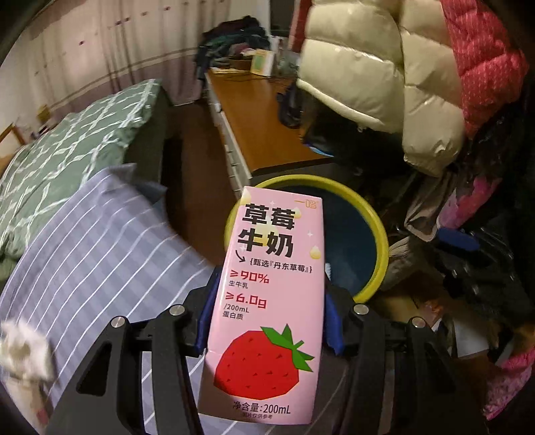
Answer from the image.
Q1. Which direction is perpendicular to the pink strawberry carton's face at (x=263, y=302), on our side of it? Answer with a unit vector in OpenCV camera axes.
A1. x=0.09, y=-0.60, z=-0.80

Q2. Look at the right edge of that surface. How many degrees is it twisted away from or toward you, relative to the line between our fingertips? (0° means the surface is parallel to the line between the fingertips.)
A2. 4° away

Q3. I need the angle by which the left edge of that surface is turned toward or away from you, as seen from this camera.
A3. 4° toward

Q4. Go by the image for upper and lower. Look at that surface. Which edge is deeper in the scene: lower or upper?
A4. upper

